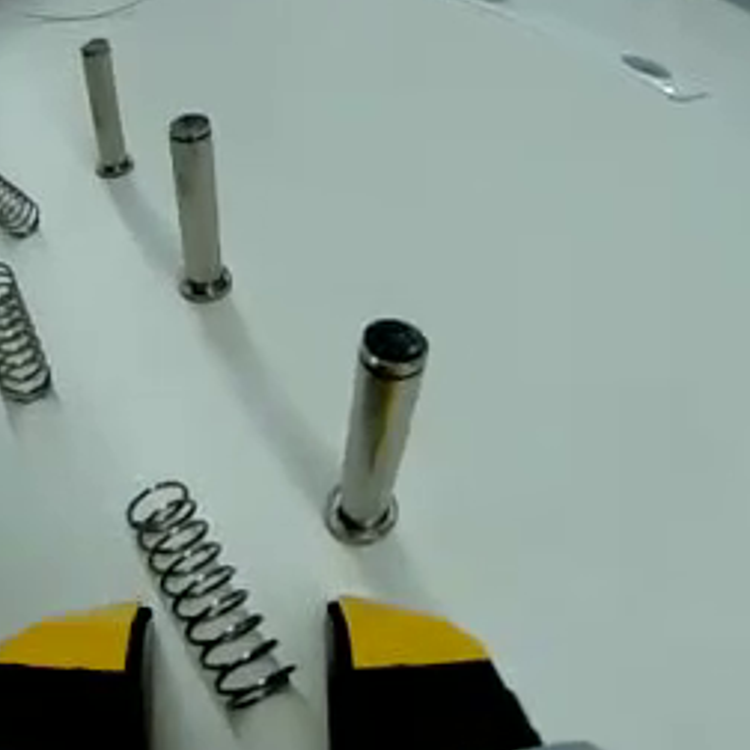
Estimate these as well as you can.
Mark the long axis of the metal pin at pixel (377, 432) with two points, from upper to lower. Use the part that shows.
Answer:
(397, 320) and (355, 544)
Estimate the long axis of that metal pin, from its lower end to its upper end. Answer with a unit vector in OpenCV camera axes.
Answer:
(0.09, -0.65, -0.76)
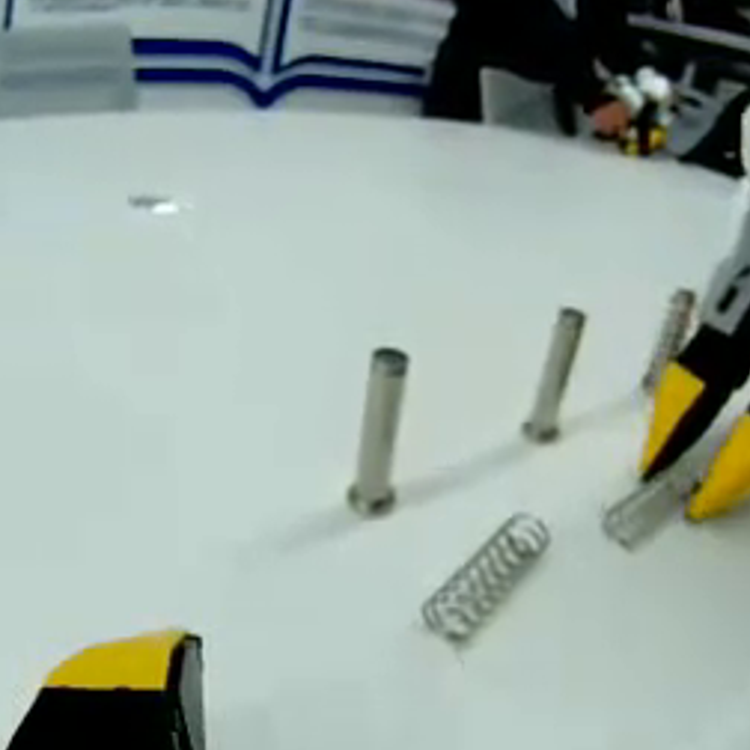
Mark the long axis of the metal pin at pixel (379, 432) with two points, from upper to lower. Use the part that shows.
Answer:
(391, 348) and (368, 516)
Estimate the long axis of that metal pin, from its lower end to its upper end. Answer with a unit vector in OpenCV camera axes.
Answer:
(0.12, -0.86, -0.50)
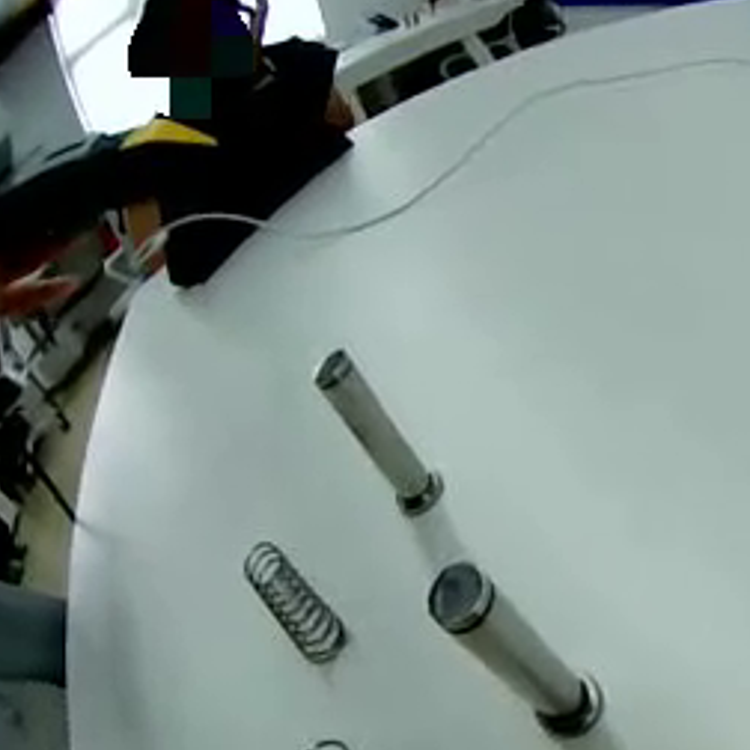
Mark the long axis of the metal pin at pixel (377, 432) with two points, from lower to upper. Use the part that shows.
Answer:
(431, 505) and (325, 357)
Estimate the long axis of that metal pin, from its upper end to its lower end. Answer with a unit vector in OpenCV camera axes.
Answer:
(0.49, 0.71, 0.51)
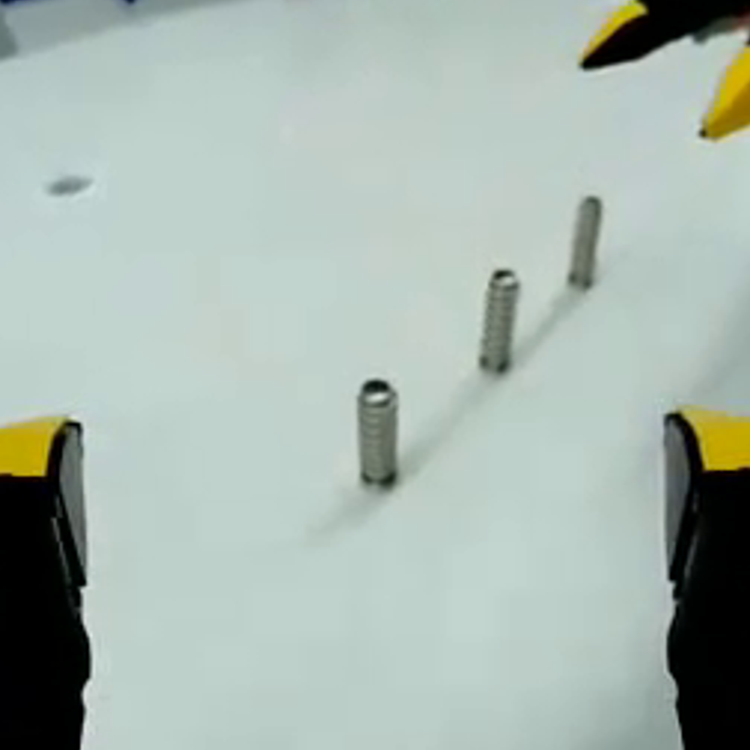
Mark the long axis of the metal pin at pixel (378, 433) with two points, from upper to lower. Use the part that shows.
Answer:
(376, 379) and (380, 486)
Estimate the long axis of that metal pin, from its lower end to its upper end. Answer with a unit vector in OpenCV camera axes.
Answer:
(-0.03, -0.71, -0.70)
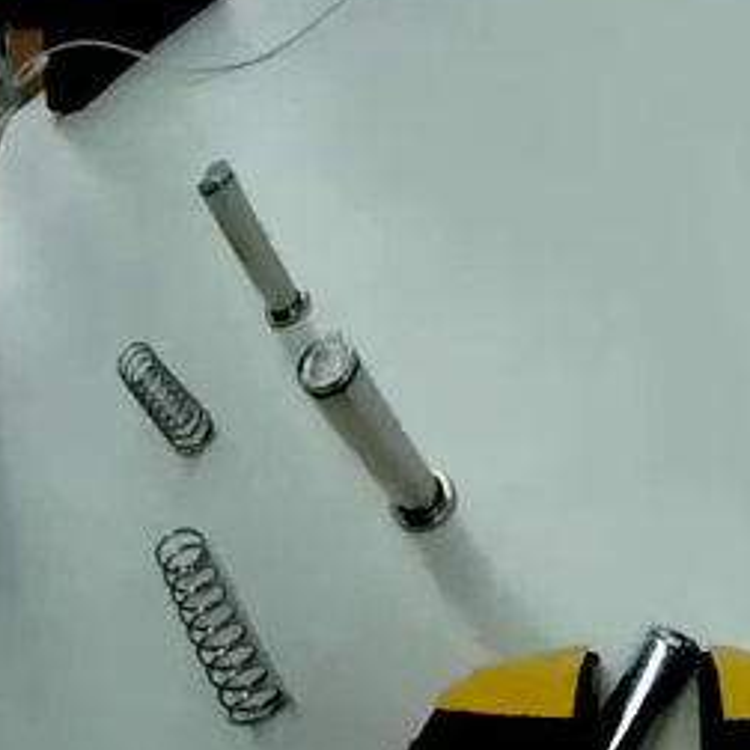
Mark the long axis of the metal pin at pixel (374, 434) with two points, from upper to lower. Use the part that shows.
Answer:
(312, 341) and (441, 523)
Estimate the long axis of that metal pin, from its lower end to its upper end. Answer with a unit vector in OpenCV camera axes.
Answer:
(-0.35, -0.57, -0.74)
